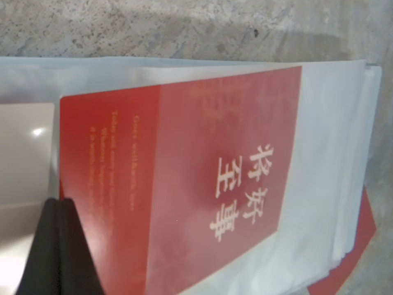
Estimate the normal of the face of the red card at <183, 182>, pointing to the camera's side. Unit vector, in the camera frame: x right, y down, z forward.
x=0.75, y=0.33, z=-0.57
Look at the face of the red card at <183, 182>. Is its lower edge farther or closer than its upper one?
Farther.
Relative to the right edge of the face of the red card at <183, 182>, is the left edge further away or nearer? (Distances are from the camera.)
Nearer.
